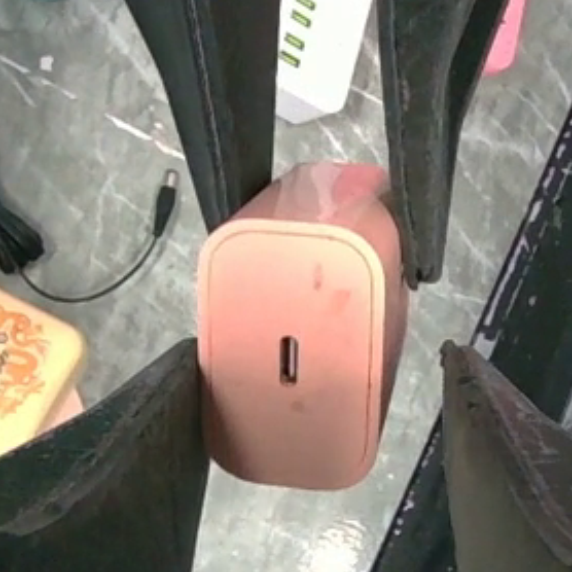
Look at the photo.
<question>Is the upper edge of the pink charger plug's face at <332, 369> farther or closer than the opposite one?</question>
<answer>closer</answer>
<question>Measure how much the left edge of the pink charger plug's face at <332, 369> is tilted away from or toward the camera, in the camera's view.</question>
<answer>away by 10 degrees</answer>
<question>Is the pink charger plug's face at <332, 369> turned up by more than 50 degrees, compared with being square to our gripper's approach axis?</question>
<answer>no</answer>
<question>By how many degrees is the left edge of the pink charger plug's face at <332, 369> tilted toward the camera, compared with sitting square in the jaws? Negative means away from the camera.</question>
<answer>-7</answer>
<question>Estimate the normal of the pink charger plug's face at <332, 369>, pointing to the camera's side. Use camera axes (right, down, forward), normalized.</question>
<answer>x=-0.21, y=0.32, z=-0.92</answer>
